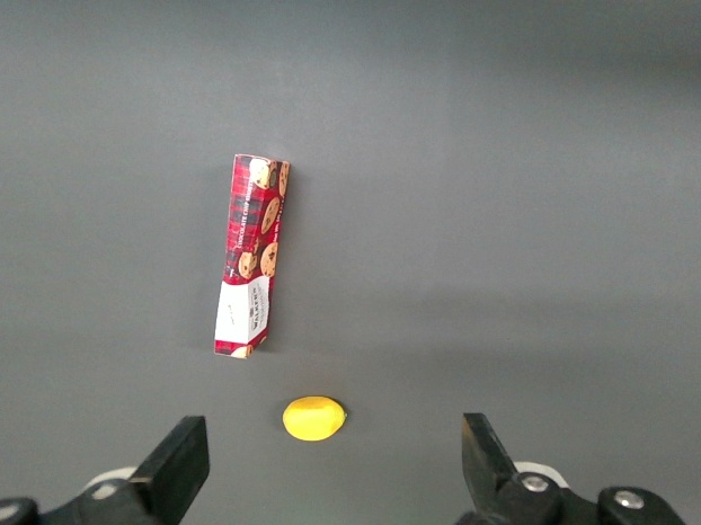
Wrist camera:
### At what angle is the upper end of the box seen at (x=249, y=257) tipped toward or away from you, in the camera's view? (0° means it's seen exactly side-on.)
toward by 14°

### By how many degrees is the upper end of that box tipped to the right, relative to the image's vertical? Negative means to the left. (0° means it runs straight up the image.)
7

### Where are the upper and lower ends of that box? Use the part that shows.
(x=262, y=157) and (x=236, y=356)

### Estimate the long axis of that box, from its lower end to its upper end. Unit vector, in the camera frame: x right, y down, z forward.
[0.18, -0.96, -0.21]

